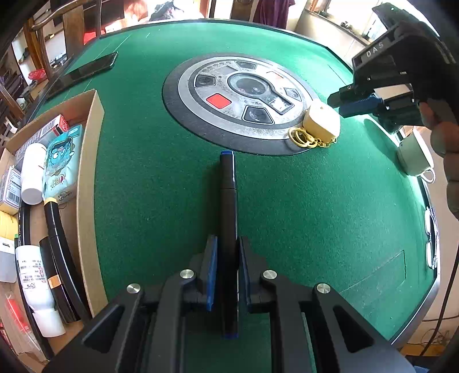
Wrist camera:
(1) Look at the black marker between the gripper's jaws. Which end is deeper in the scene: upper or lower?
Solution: upper
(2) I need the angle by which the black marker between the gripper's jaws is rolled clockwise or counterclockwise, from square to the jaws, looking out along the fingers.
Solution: 0 deg
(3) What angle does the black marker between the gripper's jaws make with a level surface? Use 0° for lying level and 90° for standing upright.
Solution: 2 deg
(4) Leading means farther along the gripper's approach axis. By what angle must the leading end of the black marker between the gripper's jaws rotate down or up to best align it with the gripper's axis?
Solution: turn it 52 deg down
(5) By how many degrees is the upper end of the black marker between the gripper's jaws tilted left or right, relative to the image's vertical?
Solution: 0 deg
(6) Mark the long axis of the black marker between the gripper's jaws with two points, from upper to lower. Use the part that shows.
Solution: (227, 150) and (228, 338)
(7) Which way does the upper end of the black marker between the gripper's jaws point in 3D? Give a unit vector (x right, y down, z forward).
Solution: x=-0.01, y=-0.90, z=0.43
